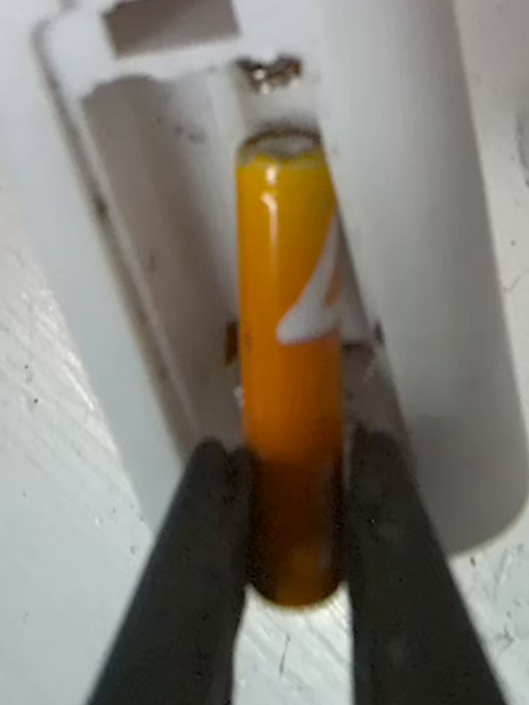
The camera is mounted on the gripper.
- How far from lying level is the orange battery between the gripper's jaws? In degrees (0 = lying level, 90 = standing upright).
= 16°.
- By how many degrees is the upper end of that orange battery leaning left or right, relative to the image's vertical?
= Left by 1°.
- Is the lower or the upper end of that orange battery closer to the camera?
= Upper.
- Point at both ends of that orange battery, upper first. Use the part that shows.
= (288,131) and (296,605)
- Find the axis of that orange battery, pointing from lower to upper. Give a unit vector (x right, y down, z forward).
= (-0.03, -0.89, -0.45)
